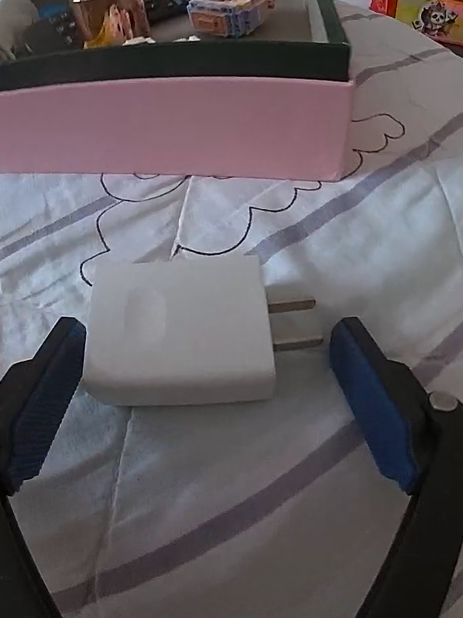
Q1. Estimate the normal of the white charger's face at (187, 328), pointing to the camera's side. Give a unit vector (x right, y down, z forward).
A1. (-0.04, -0.45, -0.89)

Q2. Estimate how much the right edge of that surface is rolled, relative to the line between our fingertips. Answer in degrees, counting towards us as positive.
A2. 6

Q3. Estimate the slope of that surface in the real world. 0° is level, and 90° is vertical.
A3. 1 degree

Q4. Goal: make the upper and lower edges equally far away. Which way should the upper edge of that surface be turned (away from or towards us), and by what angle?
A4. Turn it towards us by 24 degrees

